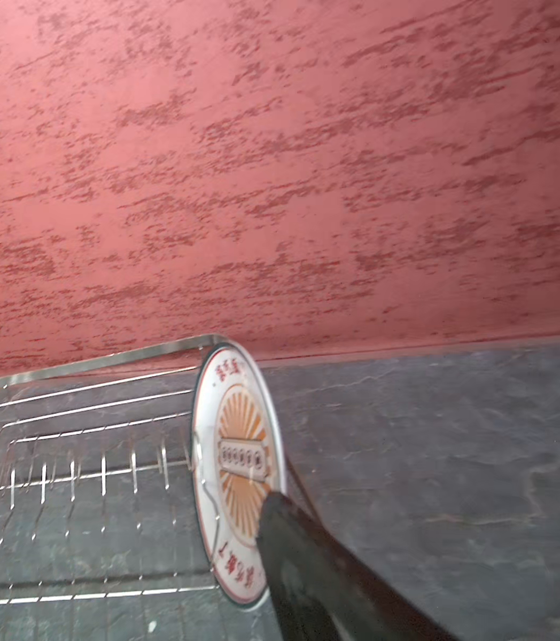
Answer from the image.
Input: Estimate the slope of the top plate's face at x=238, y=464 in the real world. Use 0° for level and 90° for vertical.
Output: 71°
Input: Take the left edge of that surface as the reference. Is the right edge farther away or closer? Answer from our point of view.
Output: Closer
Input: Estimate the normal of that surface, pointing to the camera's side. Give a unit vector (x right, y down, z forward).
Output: x=-0.88, y=-0.05, z=-0.47
